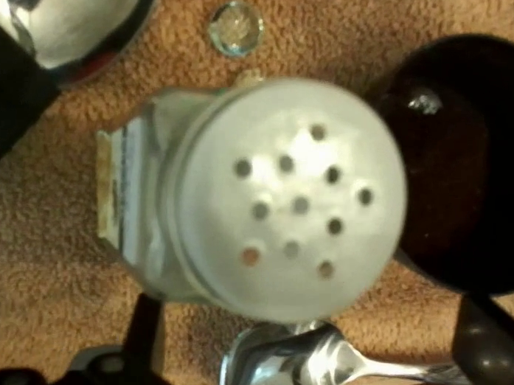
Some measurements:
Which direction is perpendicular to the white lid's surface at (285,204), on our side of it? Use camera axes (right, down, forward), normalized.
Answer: [0.36, 0.02, -0.93]
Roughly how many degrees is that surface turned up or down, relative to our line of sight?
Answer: down by 2°
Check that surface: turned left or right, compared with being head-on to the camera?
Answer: right
